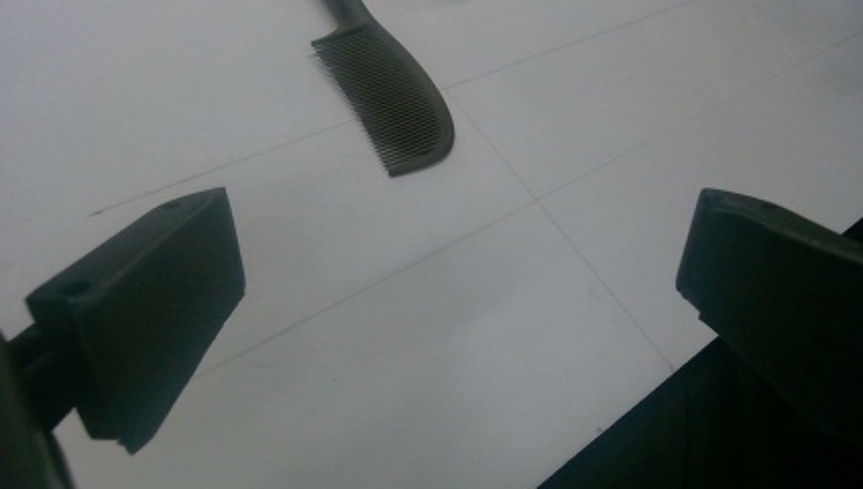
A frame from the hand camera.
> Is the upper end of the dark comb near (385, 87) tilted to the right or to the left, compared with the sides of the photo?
to the left
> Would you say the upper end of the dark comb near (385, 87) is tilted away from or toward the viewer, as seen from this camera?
away from the viewer
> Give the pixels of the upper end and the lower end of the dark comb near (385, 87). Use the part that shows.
(327, 0) and (436, 163)
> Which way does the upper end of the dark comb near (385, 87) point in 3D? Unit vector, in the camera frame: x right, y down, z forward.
(-0.50, -0.81, 0.29)
